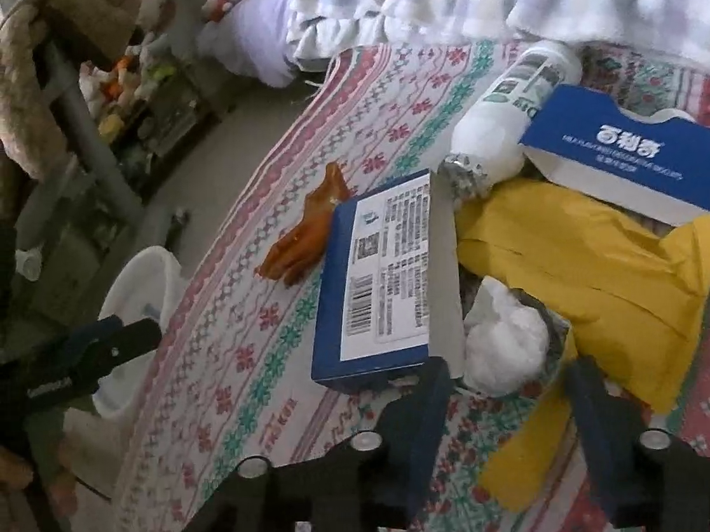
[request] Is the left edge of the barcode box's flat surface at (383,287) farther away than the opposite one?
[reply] yes
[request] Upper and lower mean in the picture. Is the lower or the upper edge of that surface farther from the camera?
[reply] upper
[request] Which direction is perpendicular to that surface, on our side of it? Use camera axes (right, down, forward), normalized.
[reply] [-0.64, -0.46, -0.62]
